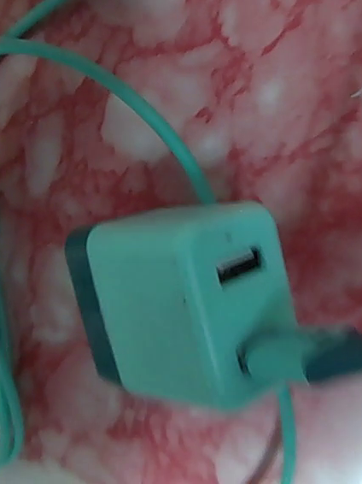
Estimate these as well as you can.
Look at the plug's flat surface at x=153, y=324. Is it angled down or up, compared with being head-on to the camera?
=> down
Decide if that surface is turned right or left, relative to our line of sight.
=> left
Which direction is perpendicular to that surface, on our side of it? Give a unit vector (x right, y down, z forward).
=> [-0.60, 0.33, -0.73]
